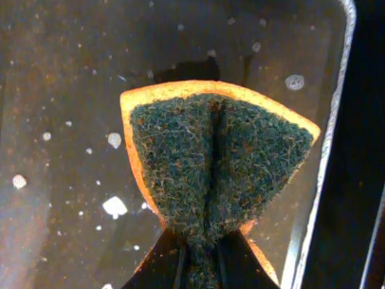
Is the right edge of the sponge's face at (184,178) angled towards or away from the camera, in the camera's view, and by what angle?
Away by 1°
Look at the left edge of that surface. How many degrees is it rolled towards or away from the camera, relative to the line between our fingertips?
Towards by 3°
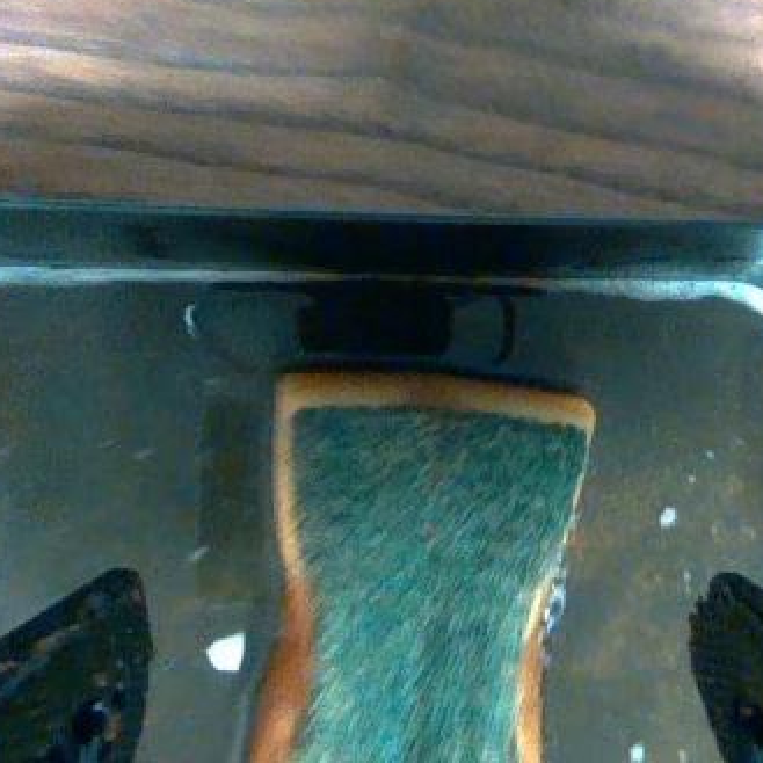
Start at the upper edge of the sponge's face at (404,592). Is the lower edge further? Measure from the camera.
Yep
